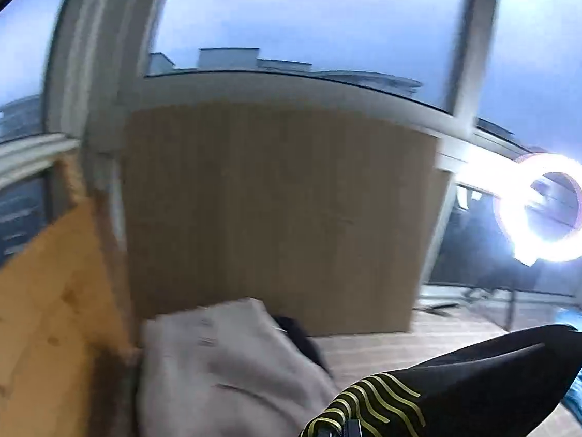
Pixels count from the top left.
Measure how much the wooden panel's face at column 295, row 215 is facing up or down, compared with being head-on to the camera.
Down by 5 degrees
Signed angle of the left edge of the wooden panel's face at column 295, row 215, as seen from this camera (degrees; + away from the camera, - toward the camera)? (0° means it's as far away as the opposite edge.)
-10
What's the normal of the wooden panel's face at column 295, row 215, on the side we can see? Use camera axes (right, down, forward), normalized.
x=0.16, y=0.10, z=-0.98
